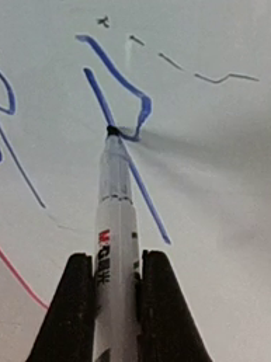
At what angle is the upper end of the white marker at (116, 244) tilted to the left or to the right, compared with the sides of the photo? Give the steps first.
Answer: Ends: upper (115, 126); lower (117, 361)
Result: 0°
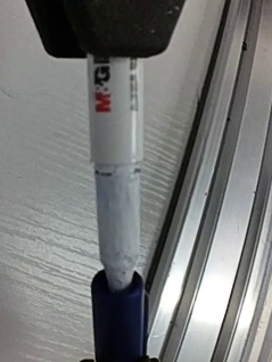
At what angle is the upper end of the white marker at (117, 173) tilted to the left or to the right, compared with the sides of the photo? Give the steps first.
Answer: Ends: upper (113, 55); lower (122, 290)
Result: 2° to the left
